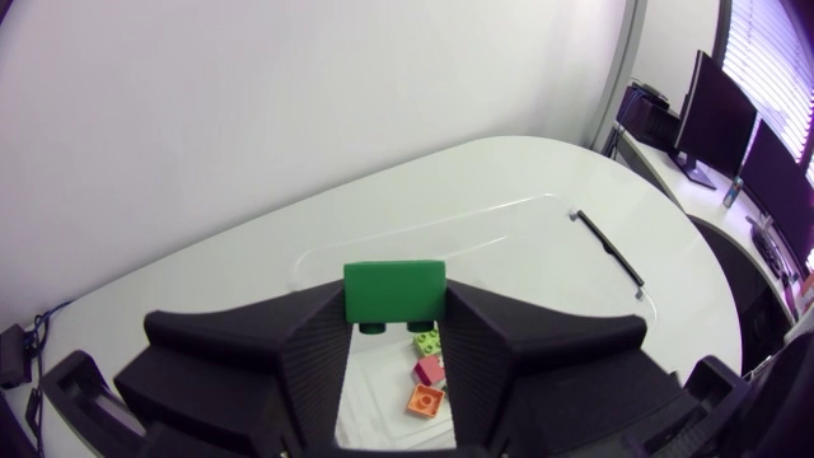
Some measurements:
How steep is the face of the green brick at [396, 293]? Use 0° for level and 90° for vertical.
38 degrees
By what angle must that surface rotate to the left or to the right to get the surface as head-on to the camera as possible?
turn it 1 degree left
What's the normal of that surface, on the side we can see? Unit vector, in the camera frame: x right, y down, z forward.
x=0.06, y=-0.10, z=-0.99
